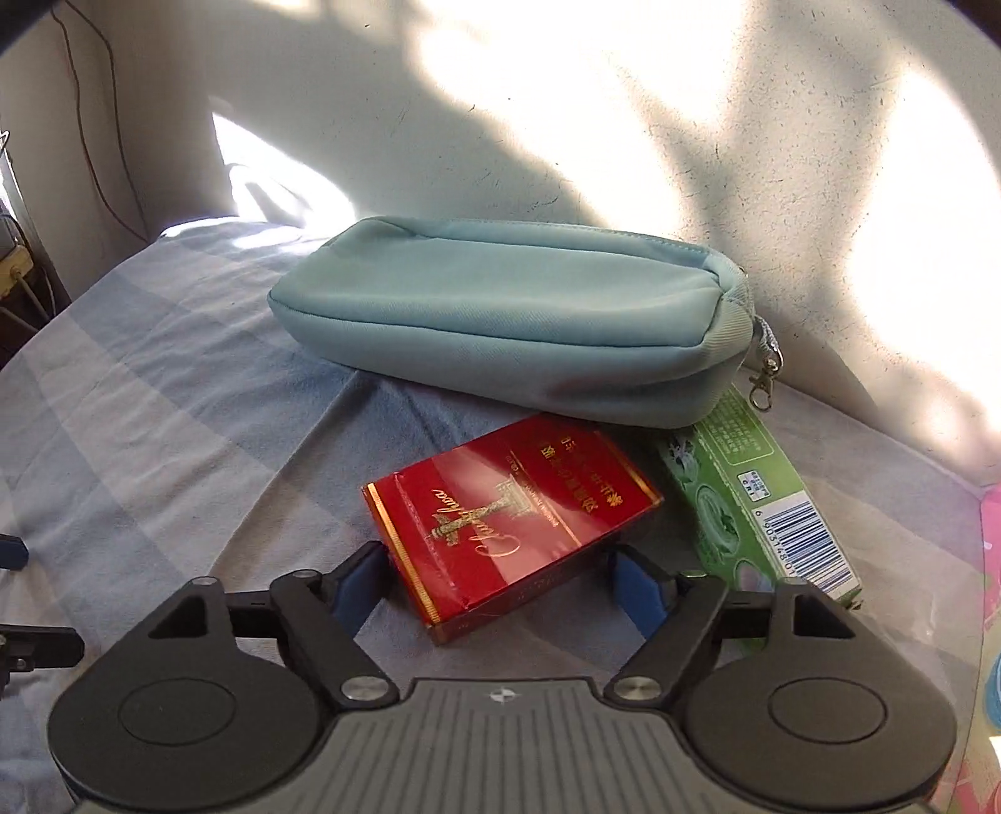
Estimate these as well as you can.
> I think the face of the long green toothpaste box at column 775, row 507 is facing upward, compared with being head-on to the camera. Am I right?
yes
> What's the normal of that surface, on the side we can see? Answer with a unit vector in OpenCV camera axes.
(-0.01, -0.68, -0.73)
